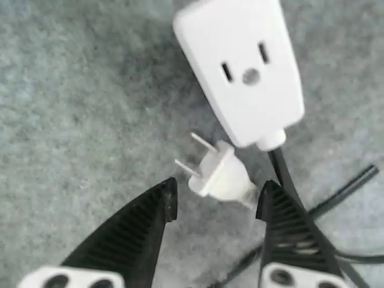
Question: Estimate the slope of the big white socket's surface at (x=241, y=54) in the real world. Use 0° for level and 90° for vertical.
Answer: 3°

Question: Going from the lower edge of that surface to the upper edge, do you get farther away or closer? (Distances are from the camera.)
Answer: closer

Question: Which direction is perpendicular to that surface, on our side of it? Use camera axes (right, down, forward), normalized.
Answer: [0.01, 0.47, -0.88]

